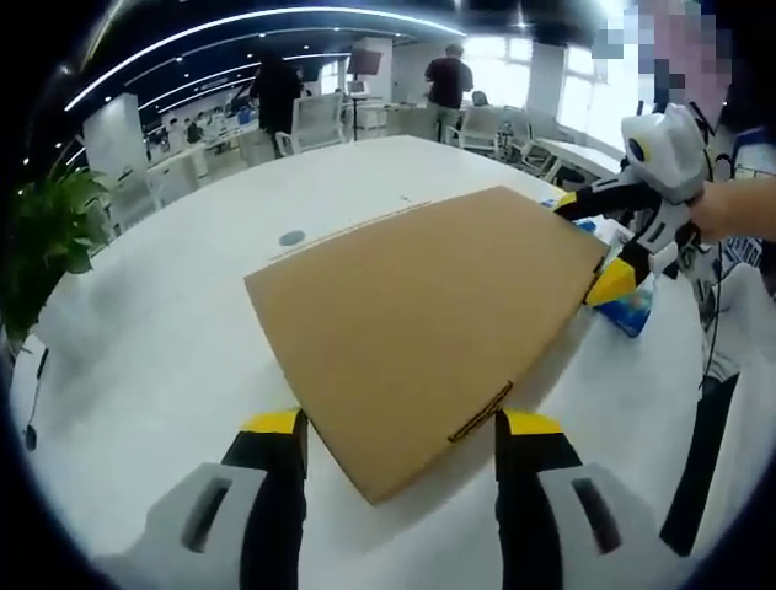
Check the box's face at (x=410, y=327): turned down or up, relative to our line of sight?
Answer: Up
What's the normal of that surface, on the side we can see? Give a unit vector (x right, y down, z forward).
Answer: [0.02, -0.68, -0.73]
